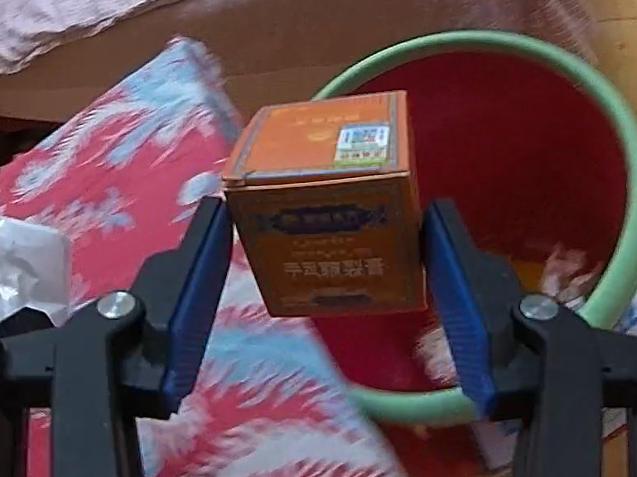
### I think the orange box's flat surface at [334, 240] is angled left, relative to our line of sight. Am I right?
yes

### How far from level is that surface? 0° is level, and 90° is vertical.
71°

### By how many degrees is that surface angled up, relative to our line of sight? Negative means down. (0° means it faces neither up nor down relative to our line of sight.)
-41

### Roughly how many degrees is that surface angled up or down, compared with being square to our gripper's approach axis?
down by 8°

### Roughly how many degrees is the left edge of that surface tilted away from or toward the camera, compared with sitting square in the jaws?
away by 7°

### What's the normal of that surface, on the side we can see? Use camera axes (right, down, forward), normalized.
x=-0.14, y=0.64, z=-0.75

